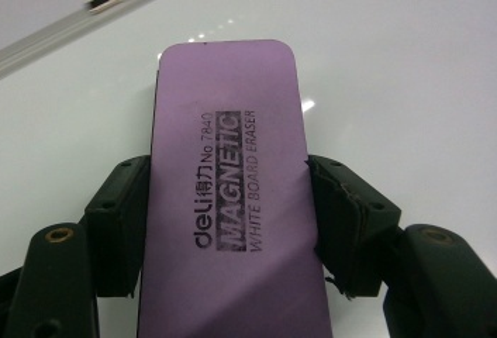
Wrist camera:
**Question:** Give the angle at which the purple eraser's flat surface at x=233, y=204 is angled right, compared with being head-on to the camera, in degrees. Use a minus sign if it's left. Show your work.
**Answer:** Normal (right, down, forward): (0.11, -0.36, -0.93)
Result: 4

